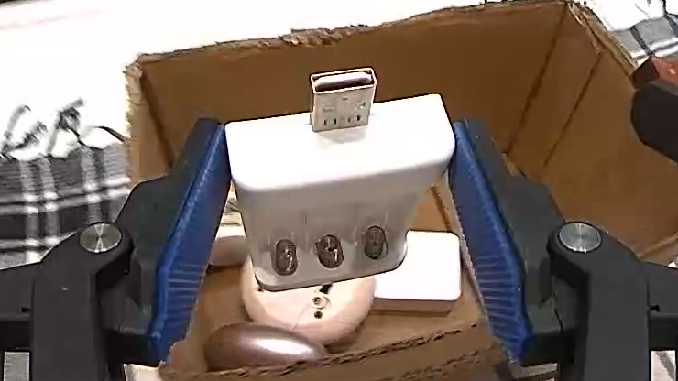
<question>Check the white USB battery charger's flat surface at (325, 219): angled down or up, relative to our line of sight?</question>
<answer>Down</answer>
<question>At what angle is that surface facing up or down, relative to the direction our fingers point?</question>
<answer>18 degrees down</answer>
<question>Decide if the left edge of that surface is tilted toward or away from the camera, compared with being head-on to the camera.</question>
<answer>Toward</answer>
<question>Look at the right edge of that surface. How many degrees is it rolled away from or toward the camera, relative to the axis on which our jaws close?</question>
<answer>7 degrees away</answer>
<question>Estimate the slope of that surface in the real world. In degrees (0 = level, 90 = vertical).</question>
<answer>83 degrees</answer>
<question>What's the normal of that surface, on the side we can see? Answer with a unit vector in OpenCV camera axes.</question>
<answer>(0.13, 0.80, -0.58)</answer>
